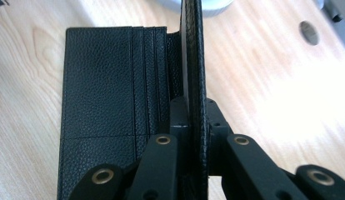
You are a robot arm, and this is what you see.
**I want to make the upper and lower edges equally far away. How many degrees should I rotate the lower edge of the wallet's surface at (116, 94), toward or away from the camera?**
turn it away from the camera by 13°

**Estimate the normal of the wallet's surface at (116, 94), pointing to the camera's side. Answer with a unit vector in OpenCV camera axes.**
x=0.14, y=-0.20, z=-0.97

